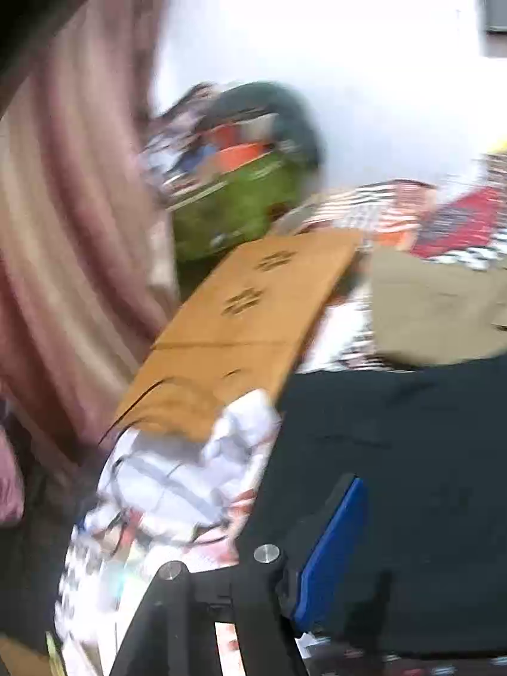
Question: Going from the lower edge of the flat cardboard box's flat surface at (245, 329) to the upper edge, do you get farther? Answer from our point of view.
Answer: yes

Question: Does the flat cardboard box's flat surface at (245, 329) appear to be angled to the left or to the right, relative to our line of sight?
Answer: left

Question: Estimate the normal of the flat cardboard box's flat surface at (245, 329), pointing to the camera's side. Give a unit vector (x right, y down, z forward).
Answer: (-0.40, -0.74, -0.54)

